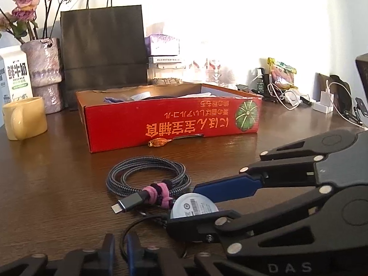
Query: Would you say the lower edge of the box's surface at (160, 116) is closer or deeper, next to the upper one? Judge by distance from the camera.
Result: deeper
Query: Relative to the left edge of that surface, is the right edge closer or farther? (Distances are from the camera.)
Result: farther
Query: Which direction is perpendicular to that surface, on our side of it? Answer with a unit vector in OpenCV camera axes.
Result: (0.45, 0.34, -0.82)
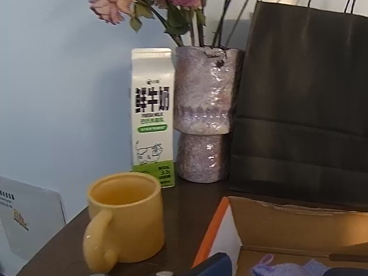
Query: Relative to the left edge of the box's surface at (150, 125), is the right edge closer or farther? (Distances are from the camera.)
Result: farther
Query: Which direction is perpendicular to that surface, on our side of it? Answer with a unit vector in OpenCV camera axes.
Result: (0.27, 0.25, -0.93)
